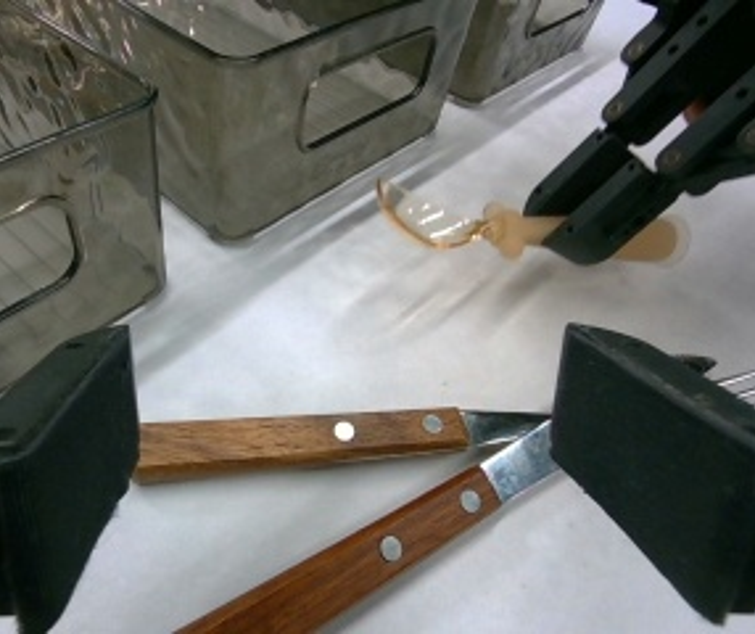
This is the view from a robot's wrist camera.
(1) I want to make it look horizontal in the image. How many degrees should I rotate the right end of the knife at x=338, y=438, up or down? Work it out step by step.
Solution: Ends: right x=549, y=424; left x=135, y=451
Result: turn it 4 degrees down
